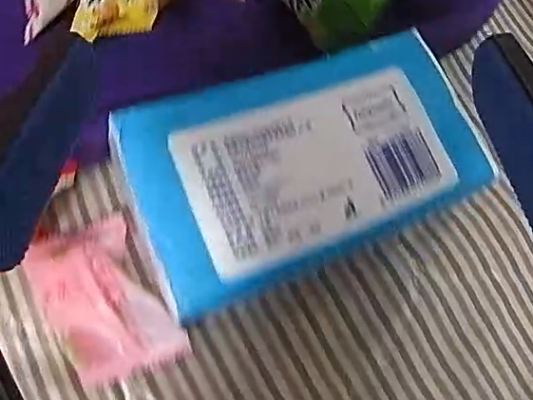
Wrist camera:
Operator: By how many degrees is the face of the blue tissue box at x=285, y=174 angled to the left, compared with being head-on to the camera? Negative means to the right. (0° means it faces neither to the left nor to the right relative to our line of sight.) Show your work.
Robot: Normal (right, down, forward): x=0.20, y=-0.23, z=-0.95
Result: -14
